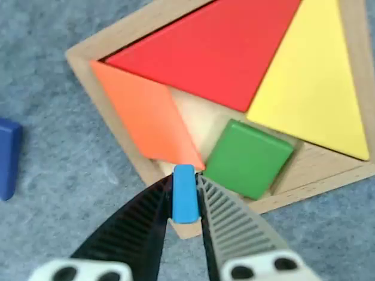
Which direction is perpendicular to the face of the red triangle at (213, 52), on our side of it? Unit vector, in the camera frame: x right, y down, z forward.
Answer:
[-0.06, 0.41, -0.91]
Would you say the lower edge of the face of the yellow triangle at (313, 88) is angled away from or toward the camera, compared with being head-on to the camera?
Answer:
away
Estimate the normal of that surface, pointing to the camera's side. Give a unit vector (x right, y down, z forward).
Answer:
[-0.03, 0.42, -0.91]
